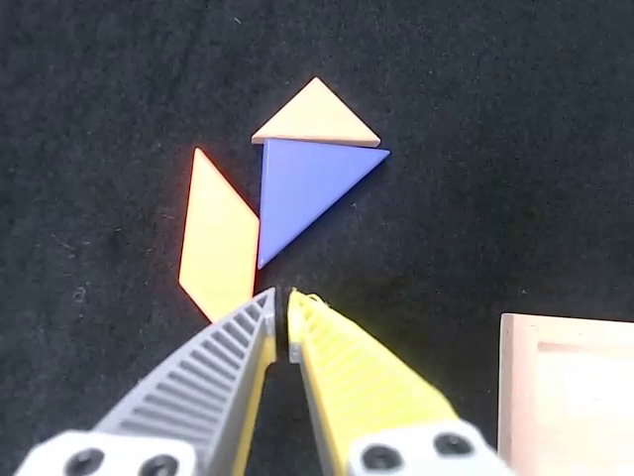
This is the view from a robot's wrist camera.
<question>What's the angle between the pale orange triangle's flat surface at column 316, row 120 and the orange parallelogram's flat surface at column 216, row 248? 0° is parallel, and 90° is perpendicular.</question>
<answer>11°</answer>
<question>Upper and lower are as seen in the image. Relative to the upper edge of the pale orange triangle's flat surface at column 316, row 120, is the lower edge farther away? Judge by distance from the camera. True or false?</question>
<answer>false</answer>
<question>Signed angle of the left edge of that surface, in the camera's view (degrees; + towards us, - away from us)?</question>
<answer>8</answer>
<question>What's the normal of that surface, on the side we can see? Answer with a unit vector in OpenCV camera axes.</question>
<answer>x=0.12, y=-0.11, z=-0.99</answer>
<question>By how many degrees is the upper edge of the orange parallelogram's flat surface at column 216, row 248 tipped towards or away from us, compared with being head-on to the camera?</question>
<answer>1° away from us</answer>
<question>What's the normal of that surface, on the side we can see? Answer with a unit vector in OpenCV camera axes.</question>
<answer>x=-0.04, y=-0.04, z=-1.00</answer>
